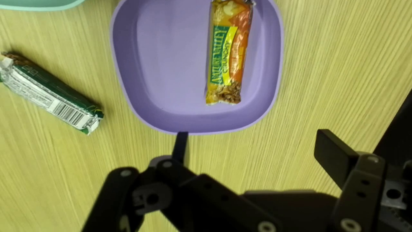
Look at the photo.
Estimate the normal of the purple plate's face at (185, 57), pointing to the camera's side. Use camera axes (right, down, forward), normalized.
(-0.01, 0.55, -0.84)
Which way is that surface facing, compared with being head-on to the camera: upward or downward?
Down.
